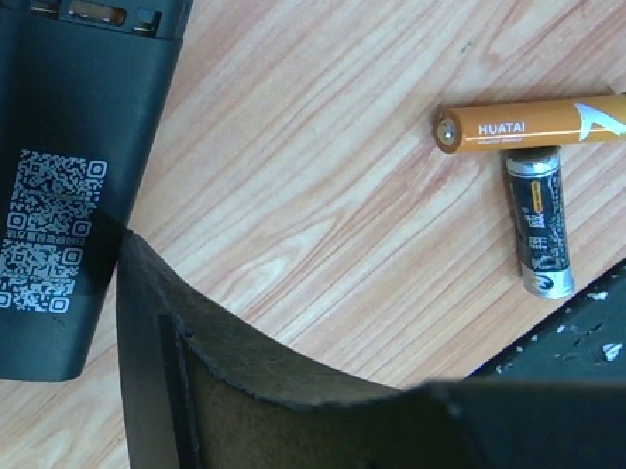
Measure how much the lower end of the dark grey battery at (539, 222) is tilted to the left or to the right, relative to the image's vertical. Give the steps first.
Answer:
Ends: lower (549, 297); upper (530, 149)
Result: to the right by 7 deg
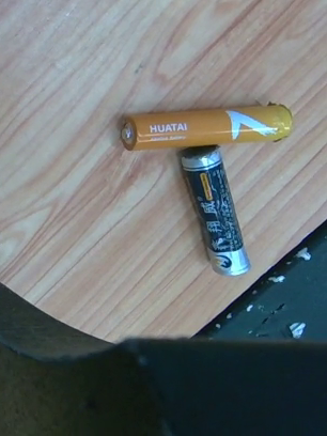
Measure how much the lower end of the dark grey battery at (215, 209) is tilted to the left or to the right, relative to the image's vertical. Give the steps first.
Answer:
Ends: lower (233, 275); upper (198, 146)
Result: to the right by 15 deg
